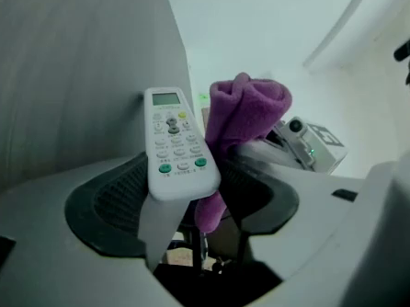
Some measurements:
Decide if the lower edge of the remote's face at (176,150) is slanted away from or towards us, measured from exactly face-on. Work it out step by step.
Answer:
Normal (right, down, forward): [0.16, -0.49, -0.86]
Result: towards us
